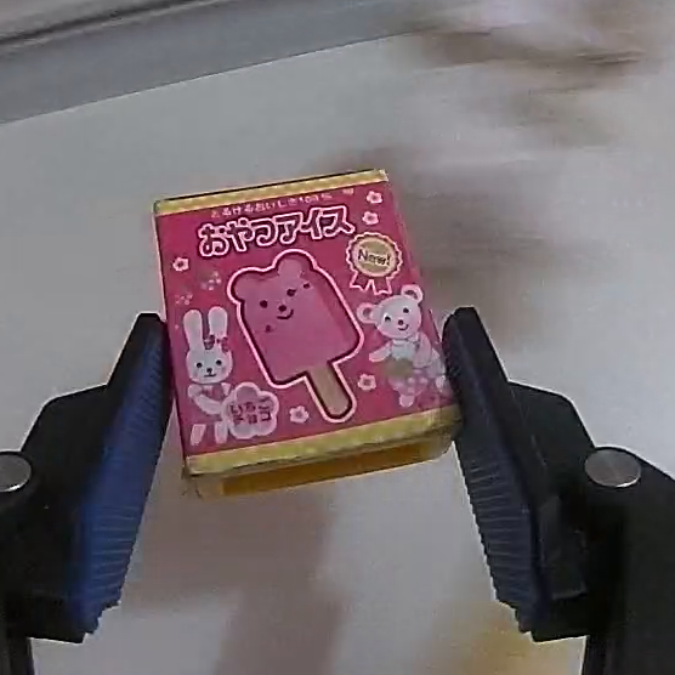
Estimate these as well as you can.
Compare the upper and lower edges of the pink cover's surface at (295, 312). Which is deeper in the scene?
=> Upper.
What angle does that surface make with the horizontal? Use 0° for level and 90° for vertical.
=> 5°.
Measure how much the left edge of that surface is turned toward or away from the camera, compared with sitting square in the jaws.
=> 0°.
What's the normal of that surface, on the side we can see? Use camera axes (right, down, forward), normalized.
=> x=0.05, y=-0.39, z=-0.92
